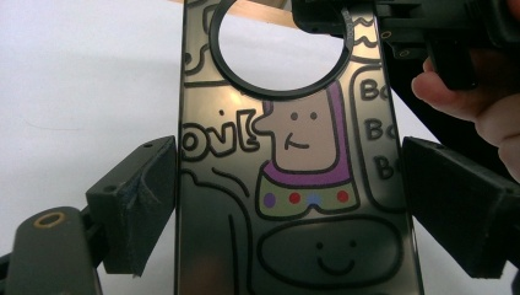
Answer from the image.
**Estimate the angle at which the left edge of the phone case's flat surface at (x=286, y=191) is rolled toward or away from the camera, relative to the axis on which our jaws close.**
2 degrees away.

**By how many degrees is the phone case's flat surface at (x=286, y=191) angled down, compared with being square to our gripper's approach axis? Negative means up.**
-31

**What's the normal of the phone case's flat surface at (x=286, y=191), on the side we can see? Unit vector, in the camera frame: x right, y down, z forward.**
[-0.03, -0.22, -0.97]

